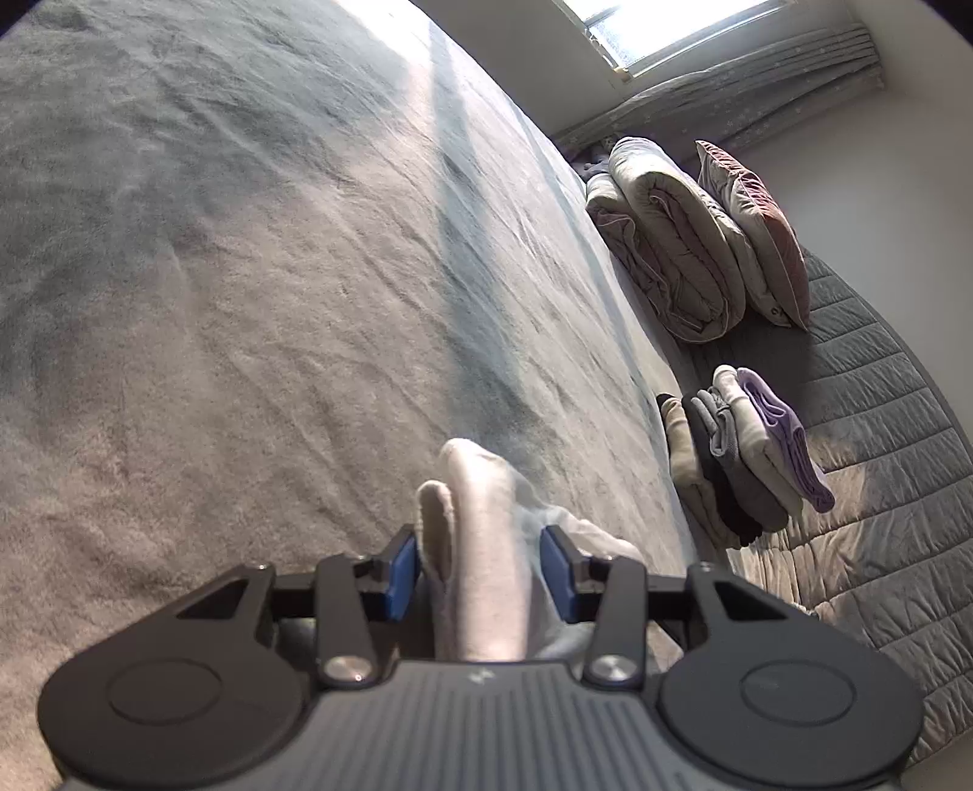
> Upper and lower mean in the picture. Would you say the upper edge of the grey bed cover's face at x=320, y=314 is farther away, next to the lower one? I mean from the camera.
Yes.
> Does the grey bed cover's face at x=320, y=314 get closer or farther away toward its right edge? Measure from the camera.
Farther away.
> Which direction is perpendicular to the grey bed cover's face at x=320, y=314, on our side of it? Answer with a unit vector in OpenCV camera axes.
(0.77, -0.44, -0.47)
